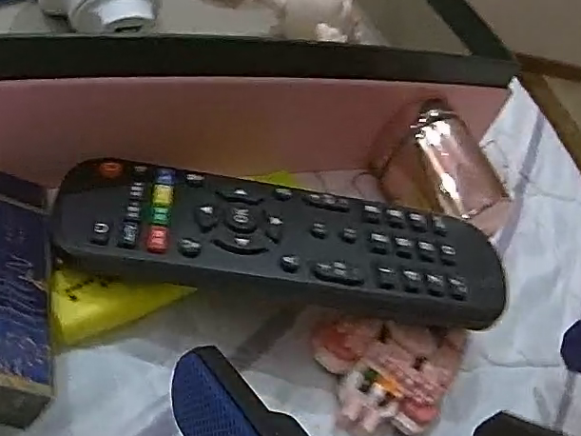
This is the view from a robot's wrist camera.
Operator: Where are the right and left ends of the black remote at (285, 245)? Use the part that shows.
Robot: (507, 291) and (55, 199)
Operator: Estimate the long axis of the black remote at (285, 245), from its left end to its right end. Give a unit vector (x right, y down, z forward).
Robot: (0.96, 0.19, 0.21)
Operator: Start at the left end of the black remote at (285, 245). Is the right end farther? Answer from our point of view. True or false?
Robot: True
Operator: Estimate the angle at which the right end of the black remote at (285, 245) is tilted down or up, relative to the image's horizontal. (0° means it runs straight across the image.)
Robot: 11° down
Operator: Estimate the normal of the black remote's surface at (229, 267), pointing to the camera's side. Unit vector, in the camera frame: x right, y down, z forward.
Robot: (0.28, -0.71, -0.65)
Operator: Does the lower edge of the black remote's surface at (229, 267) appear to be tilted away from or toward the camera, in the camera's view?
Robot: Toward
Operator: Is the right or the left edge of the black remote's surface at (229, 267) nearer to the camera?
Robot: Left
